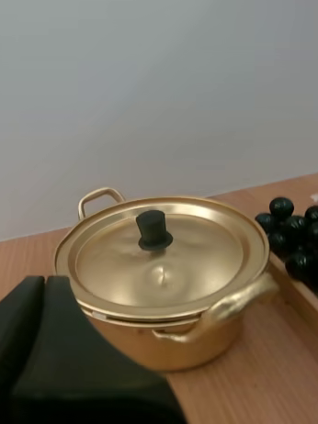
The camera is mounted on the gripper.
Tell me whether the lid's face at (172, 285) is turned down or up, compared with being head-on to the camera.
Up
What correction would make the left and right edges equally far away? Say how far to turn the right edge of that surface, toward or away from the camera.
Turn it 6° away from the camera
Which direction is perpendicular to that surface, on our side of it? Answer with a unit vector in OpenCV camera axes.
(-0.11, -0.87, -0.47)
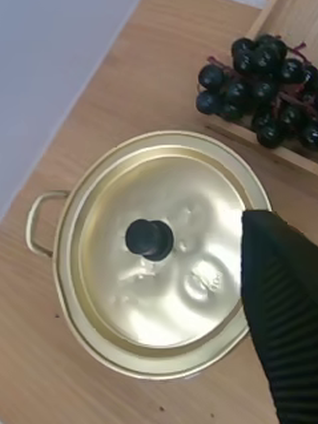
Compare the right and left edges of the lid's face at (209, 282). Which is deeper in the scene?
The left edge
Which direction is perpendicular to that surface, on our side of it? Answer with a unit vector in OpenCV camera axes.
(-0.36, -0.17, -0.92)
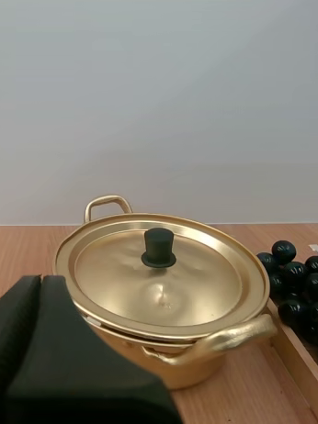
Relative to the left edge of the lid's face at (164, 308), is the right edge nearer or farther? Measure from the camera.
Farther
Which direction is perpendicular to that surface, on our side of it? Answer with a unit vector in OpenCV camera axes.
(0.09, -0.89, -0.44)
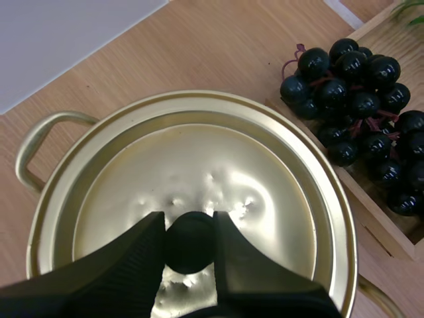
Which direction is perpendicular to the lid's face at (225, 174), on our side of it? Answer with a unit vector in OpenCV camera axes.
(-0.02, -0.26, -0.97)
